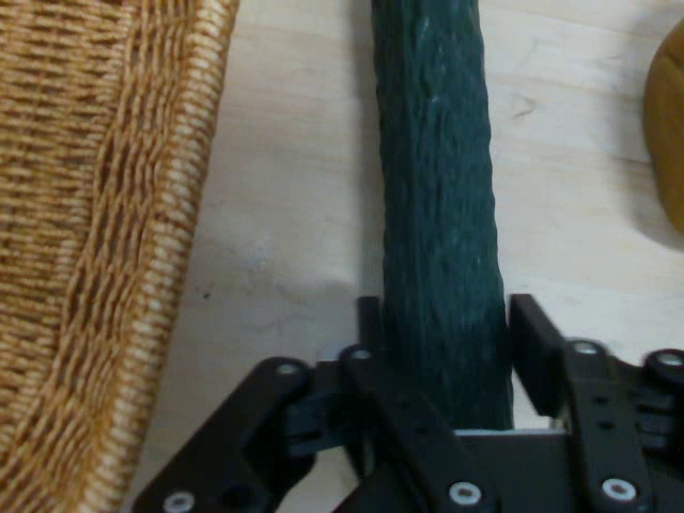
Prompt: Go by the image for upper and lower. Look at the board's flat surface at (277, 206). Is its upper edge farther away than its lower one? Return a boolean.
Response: true

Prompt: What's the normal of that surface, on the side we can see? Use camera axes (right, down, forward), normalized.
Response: x=0.07, y=-0.15, z=-0.99

